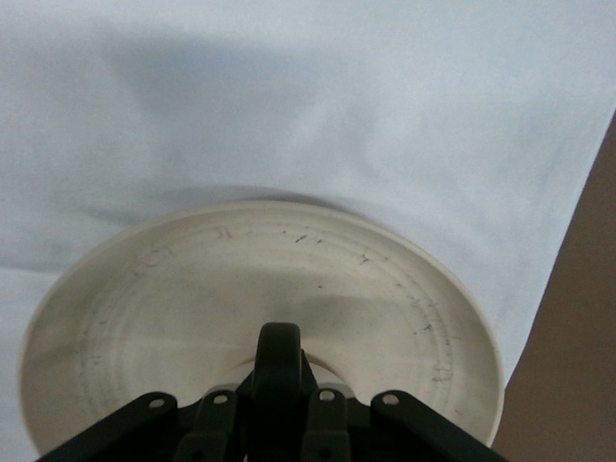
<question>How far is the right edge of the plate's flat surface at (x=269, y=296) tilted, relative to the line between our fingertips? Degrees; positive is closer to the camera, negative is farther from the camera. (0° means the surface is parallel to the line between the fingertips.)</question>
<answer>-1</answer>
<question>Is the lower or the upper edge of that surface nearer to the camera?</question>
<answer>Upper.</answer>
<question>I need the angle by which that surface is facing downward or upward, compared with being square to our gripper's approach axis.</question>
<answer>16° down.</answer>
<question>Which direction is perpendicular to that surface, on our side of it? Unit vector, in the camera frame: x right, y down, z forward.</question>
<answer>[0.03, 0.38, -0.92]</answer>
